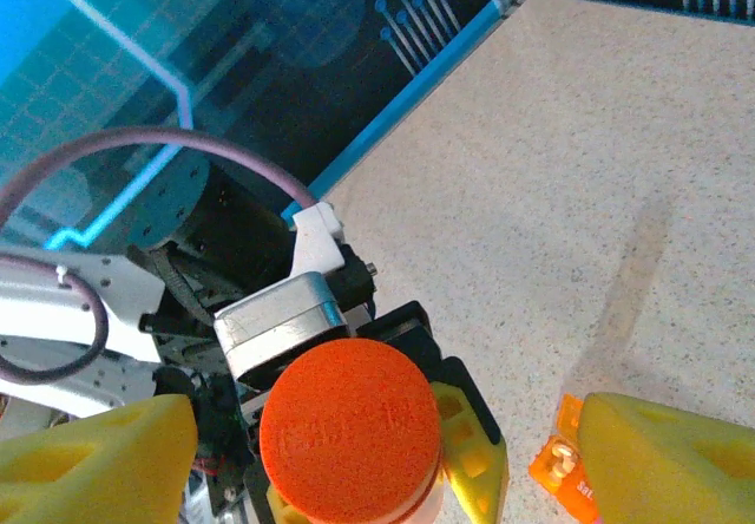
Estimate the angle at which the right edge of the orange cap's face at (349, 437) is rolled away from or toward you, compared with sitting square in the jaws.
Toward me by 4°.
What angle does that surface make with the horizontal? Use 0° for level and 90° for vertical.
29°.
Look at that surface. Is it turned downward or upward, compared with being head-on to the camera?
Upward.
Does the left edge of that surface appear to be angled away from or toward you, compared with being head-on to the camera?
Away from me.
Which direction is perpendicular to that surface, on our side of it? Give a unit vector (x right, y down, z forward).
(-0.09, -0.58, -0.81)
